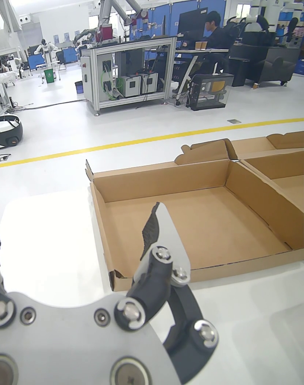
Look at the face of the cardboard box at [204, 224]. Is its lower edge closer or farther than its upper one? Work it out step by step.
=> Normal (right, down, forward): x=0.11, y=-0.78, z=-0.62
Result: Closer.
